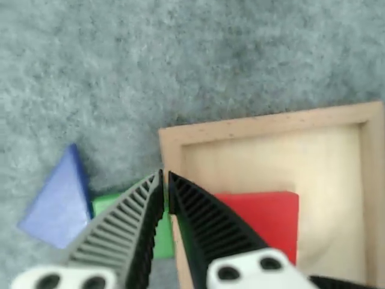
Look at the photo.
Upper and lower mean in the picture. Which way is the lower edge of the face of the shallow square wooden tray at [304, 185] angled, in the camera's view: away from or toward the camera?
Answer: away
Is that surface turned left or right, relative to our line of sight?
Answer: right
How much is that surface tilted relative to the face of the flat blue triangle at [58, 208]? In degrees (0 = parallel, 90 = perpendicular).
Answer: 2 degrees
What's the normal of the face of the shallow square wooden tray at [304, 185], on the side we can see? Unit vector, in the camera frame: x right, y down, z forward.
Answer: [0.12, 0.08, -0.99]
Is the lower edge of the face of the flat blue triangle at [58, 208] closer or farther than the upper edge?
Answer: farther
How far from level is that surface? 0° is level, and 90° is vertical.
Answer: 2 degrees
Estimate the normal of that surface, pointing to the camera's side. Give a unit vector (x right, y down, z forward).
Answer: [0.08, 0.09, -0.99]
